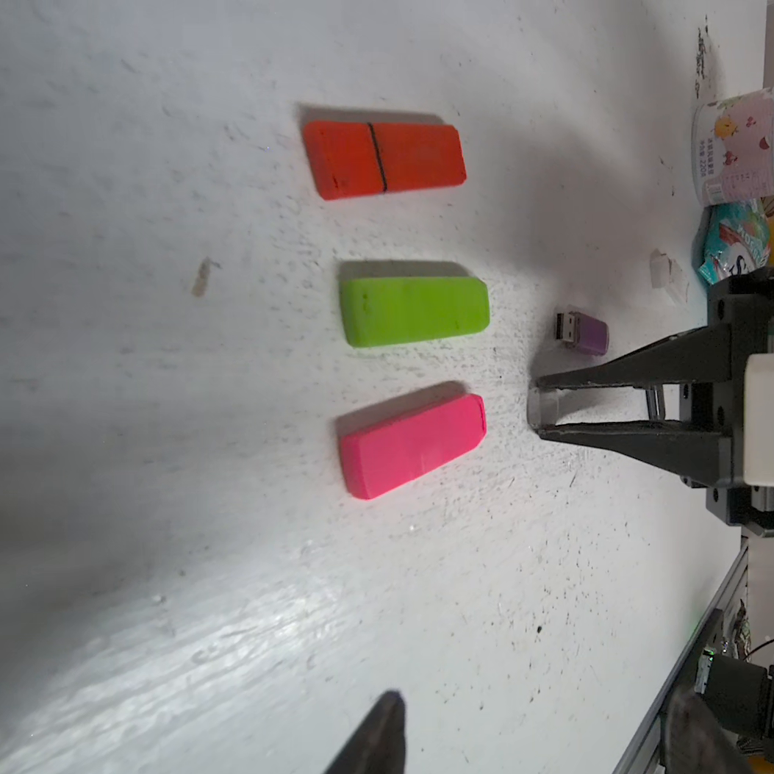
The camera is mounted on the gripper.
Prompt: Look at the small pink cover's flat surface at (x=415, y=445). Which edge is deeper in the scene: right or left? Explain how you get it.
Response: Normal (right, down, forward): x=0.65, y=0.00, z=-0.76
Result: Right.

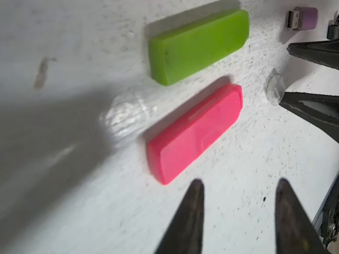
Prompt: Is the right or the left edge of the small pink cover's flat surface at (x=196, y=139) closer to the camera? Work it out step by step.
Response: Normal (right, down, forward): x=0.64, y=0.34, z=-0.69
Result: Left.

